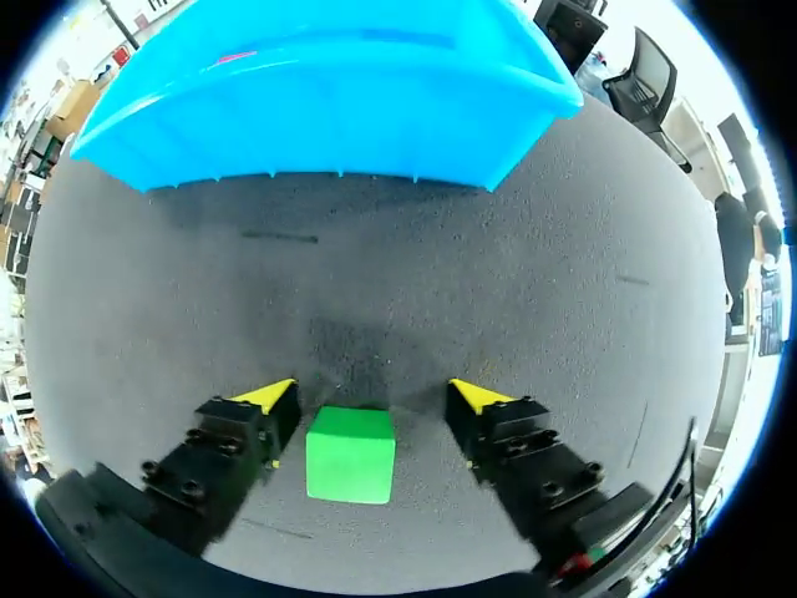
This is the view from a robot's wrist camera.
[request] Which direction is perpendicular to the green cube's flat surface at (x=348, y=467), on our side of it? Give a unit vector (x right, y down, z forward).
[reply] (0.10, -0.12, -0.99)
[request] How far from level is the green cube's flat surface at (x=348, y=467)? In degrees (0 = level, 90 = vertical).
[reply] 3 degrees
